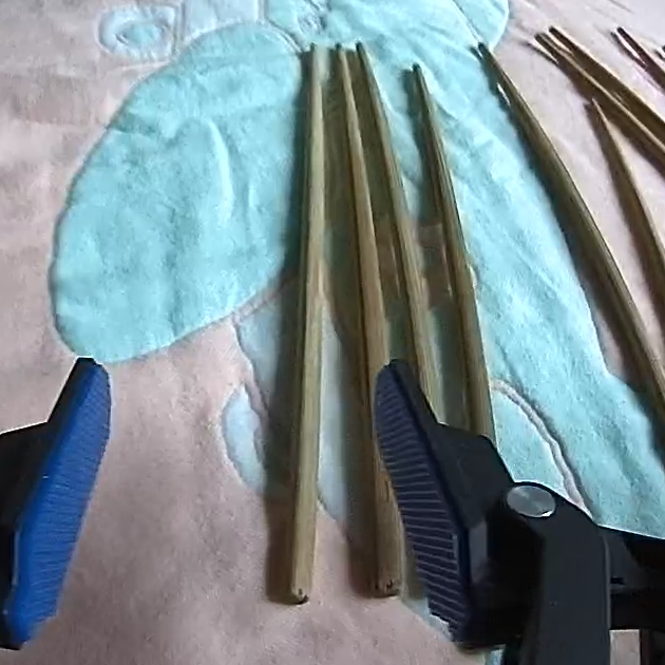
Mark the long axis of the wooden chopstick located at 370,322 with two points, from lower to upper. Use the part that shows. 379,596 and 345,47
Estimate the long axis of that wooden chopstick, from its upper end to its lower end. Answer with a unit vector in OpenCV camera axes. [0.02, 0.83, -0.56]
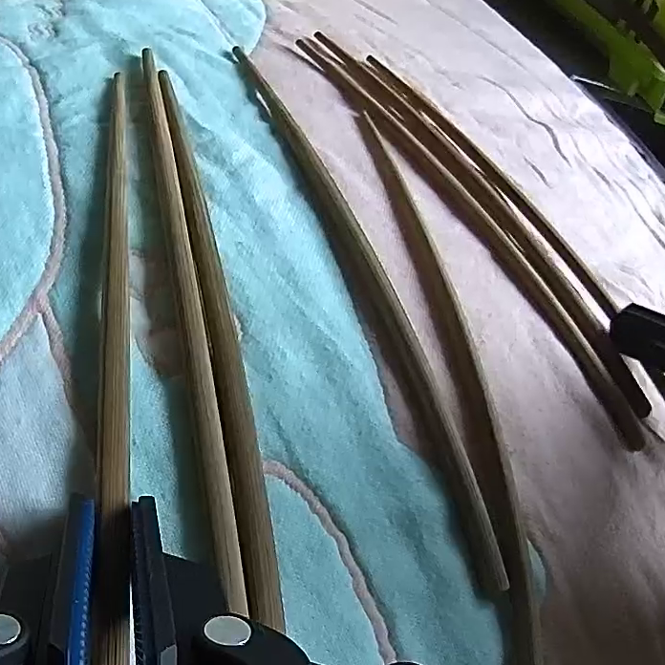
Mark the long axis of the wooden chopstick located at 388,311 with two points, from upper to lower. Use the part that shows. 234,47 and 497,594
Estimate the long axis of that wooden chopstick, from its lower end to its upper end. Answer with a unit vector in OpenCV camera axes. [-0.37, -0.84, 0.41]
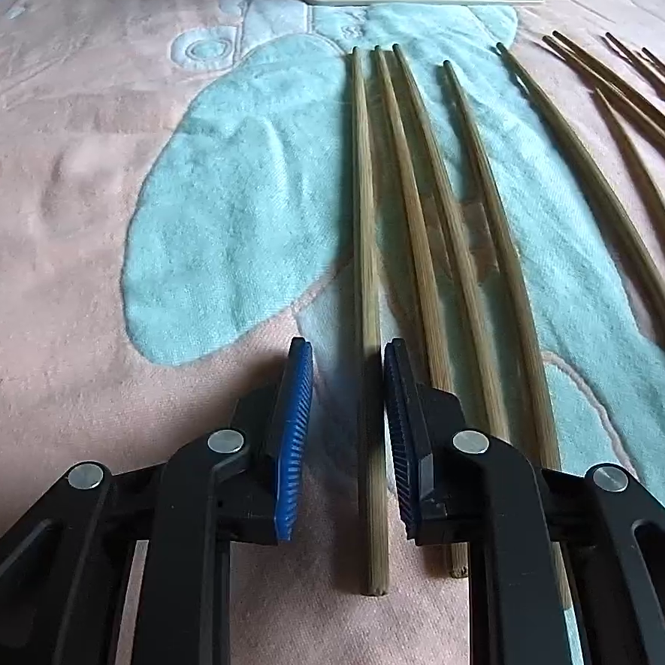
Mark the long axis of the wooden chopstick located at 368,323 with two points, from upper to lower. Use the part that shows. 358,47 and 374,595
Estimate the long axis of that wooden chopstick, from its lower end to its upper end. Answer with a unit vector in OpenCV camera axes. [0.01, -0.90, 0.44]
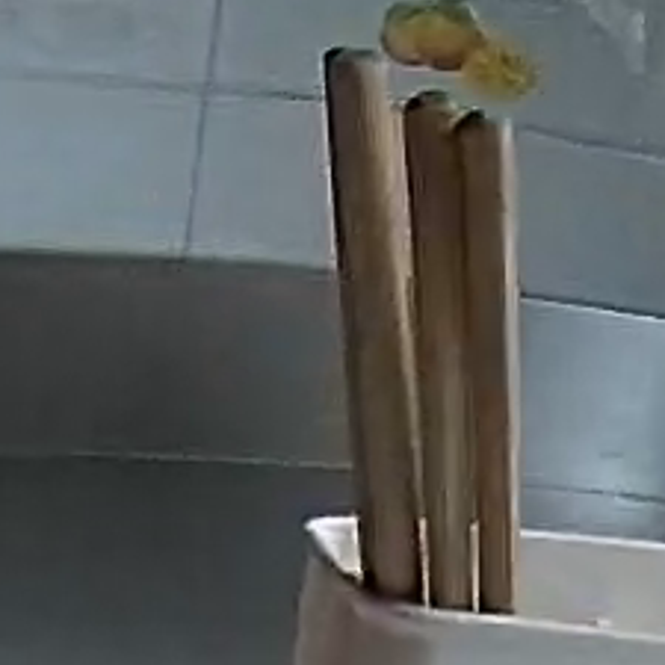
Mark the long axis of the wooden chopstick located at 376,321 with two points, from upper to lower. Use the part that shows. 357,47 and 394,599
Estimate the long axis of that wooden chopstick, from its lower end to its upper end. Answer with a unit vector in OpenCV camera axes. [-0.07, -0.86, -0.51]
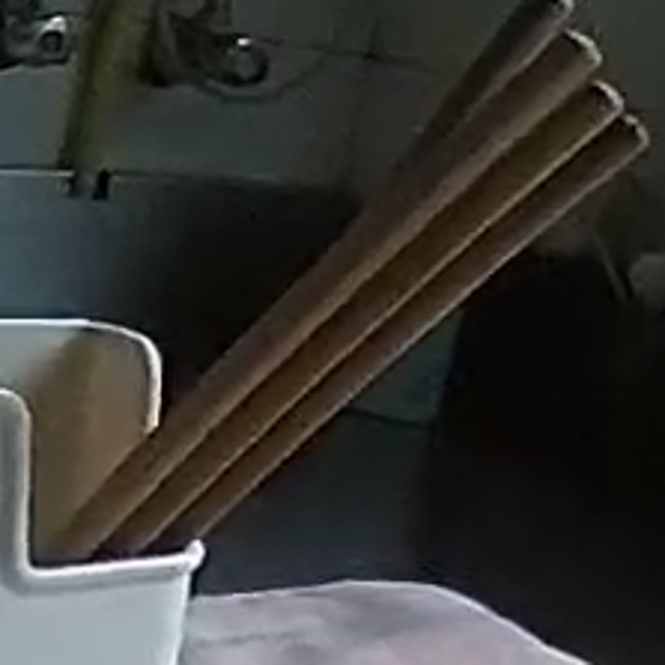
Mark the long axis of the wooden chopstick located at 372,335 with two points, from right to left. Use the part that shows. 627,108 and 124,577
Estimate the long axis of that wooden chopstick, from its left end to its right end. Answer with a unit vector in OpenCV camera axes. [0.68, -0.69, -0.25]
